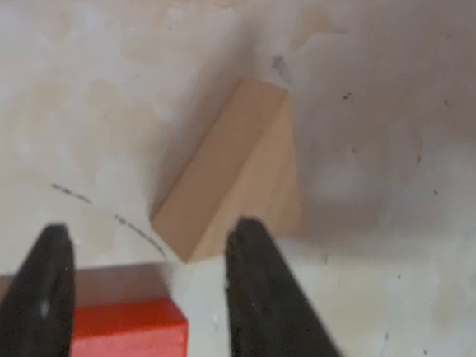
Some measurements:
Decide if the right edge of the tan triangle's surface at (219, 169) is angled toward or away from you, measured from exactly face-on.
Toward.
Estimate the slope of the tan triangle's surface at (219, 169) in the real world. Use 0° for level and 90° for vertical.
74°.
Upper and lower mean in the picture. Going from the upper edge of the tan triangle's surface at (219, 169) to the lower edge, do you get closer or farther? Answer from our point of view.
Closer.
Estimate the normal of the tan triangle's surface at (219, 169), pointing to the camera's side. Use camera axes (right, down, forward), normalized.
(-0.48, -0.46, -0.75)
